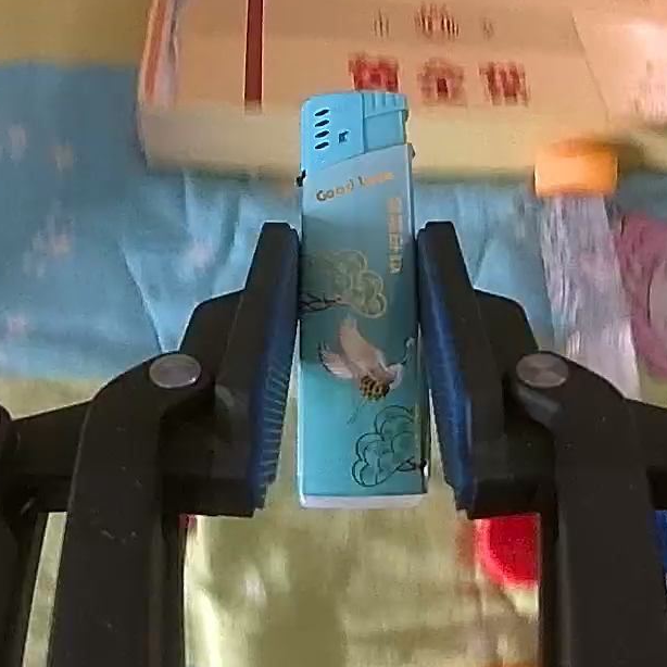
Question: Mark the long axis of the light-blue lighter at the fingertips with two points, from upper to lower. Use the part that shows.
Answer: [355, 92] and [363, 506]

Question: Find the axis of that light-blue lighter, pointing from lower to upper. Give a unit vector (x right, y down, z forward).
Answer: x=0.00, y=-0.98, z=0.20

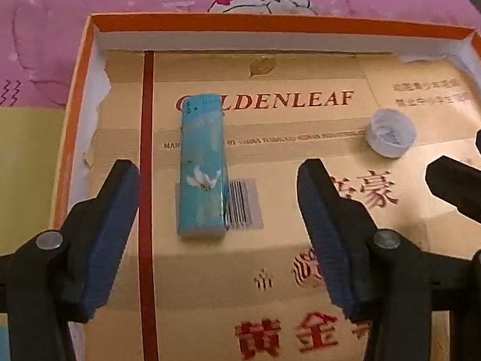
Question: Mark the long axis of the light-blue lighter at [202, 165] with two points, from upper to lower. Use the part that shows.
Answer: [202, 93] and [202, 237]

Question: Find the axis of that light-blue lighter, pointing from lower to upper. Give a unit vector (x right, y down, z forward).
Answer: x=-0.07, y=-0.86, z=0.51

